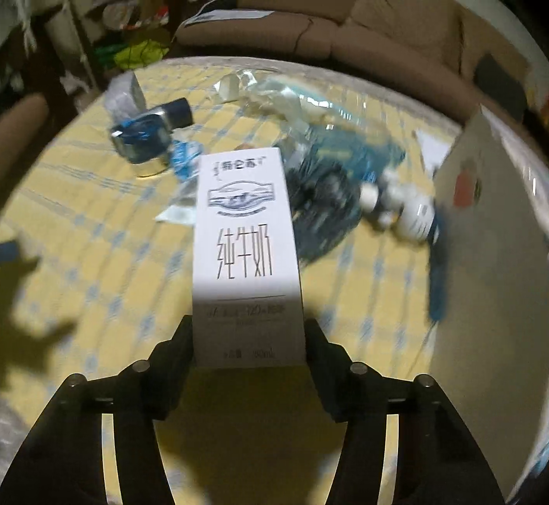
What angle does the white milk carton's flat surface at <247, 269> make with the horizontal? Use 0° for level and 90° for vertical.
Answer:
3 deg.
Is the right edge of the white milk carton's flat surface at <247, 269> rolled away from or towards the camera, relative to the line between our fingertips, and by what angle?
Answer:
4 deg towards.
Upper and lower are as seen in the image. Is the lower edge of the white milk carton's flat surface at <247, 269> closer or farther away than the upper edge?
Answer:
Closer.
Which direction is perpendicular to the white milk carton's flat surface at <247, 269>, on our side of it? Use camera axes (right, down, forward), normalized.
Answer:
x=0.04, y=-0.39, z=-0.92
